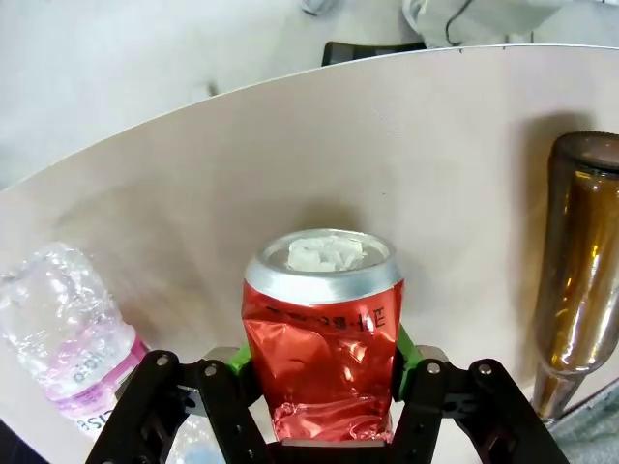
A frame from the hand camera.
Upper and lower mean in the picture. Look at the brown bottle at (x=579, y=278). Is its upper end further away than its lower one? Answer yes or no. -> no
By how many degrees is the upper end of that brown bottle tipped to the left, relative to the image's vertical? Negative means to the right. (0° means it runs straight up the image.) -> -5
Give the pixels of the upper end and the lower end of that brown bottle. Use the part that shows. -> (x=577, y=132) and (x=552, y=420)
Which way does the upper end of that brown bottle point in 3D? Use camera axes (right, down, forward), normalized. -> x=-0.32, y=-0.88, z=-0.35
